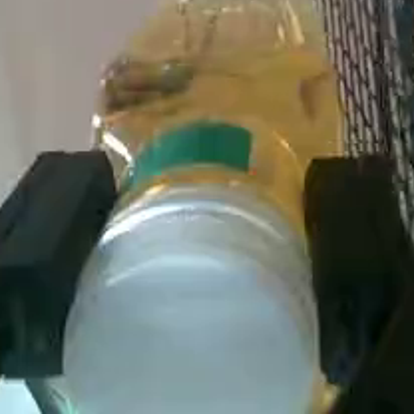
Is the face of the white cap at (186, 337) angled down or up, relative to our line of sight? down
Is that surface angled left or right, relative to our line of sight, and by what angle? 8 degrees left
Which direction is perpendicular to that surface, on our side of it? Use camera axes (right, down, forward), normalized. x=-0.09, y=0.45, z=-0.89
